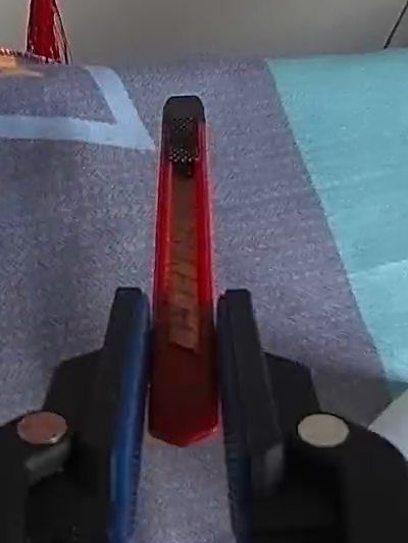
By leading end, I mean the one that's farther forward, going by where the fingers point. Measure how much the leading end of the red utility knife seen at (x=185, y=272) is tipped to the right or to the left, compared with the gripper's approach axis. 0 degrees.
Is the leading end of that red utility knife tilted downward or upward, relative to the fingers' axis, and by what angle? 27 degrees up.
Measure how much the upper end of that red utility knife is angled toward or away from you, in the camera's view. 40 degrees away.
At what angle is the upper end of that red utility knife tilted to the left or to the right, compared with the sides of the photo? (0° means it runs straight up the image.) 0 degrees.
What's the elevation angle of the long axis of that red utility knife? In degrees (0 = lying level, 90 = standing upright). 12 degrees.
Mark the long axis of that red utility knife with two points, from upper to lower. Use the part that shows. (x=186, y=96) and (x=183, y=446)
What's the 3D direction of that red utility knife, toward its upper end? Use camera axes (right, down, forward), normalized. x=-0.01, y=-0.81, z=0.59
